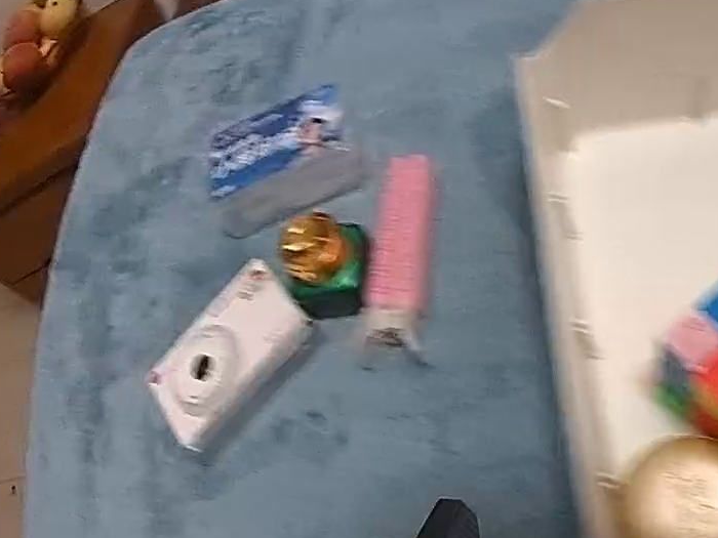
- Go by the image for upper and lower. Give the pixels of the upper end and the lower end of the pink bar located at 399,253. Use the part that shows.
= 413,153 and 388,353
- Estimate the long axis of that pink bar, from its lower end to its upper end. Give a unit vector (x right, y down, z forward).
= x=0.12, y=-0.88, z=0.45
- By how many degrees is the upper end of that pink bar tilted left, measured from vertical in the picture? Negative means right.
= -7
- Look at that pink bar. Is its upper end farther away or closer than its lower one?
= Farther away.
